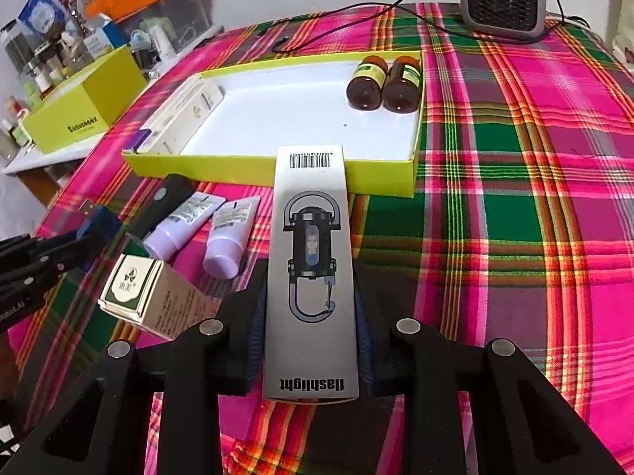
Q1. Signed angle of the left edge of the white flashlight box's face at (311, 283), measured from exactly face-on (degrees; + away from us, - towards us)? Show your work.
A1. Normal (right, down, forward): (-0.04, -0.44, -0.90)
Result: 4

